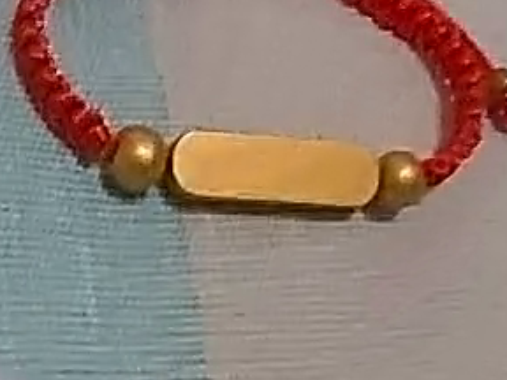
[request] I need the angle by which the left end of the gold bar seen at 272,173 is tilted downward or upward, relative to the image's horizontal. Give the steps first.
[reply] Ends: left 167,164; right 377,182
Result: 5 degrees up
